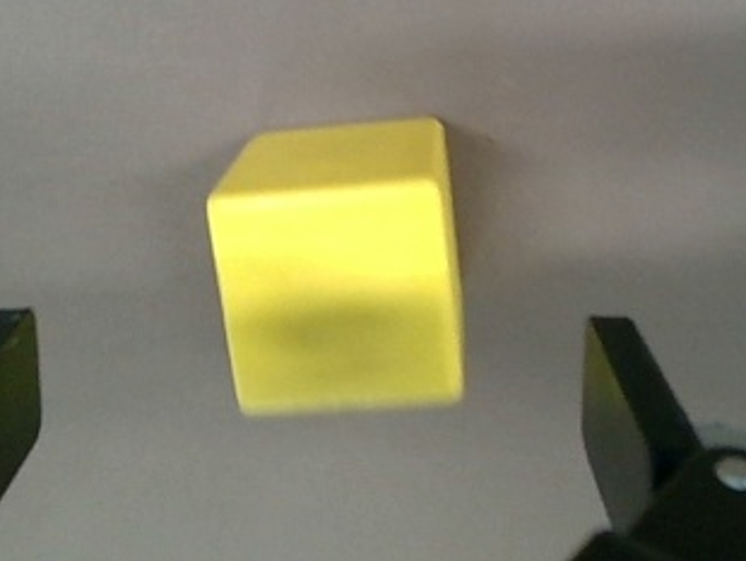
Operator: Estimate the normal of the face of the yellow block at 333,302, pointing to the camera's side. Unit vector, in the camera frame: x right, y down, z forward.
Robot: x=-0.08, y=0.40, z=-0.91
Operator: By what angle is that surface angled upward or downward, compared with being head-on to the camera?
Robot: 25° down
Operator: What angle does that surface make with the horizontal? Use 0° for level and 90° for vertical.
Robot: 2°
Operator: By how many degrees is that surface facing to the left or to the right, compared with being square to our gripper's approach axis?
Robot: 5° left
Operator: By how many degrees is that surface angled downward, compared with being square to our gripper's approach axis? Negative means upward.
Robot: 0
